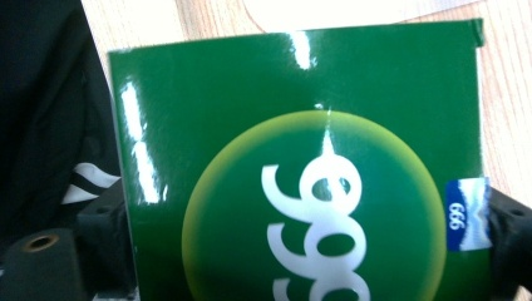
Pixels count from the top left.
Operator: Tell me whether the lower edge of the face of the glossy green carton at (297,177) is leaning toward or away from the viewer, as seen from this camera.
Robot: Away from the viewer
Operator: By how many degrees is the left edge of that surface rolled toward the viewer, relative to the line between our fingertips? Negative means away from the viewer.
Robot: 0
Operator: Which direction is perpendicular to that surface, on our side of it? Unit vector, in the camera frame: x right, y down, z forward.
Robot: [0.00, 0.07, -1.00]
